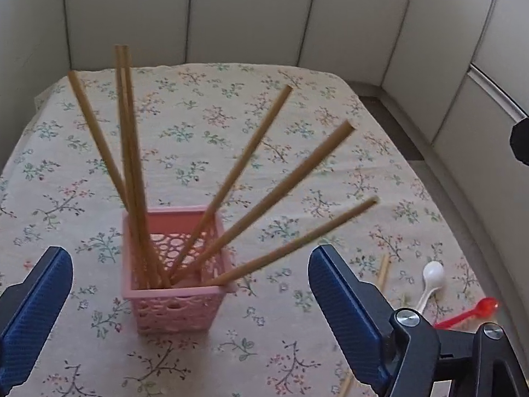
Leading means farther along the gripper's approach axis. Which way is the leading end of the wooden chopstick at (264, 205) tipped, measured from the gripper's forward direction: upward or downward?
Downward.
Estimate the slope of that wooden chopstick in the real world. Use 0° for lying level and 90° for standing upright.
62 degrees.
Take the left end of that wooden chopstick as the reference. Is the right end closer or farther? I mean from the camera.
Closer.
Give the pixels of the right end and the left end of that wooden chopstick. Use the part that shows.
(350, 124) and (173, 281)
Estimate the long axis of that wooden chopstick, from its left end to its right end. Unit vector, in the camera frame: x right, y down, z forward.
[0.65, -0.58, -0.50]
